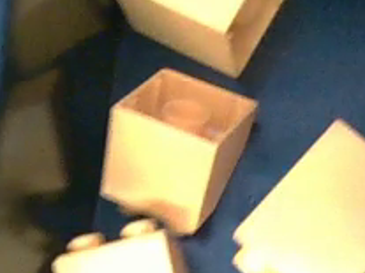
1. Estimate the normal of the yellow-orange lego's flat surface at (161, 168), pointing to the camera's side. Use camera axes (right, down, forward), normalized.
(-0.40, 0.33, -0.86)
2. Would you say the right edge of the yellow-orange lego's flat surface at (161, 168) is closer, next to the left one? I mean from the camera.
yes
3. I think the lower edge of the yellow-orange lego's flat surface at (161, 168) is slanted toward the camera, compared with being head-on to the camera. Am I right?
no
